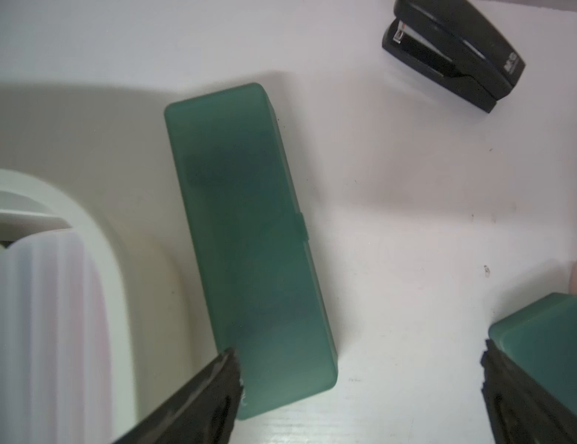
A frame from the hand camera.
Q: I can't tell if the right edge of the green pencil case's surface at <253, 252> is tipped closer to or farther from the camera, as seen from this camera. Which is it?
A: Closer.
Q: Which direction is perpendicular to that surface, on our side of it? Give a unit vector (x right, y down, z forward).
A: (-0.21, -0.09, -0.97)
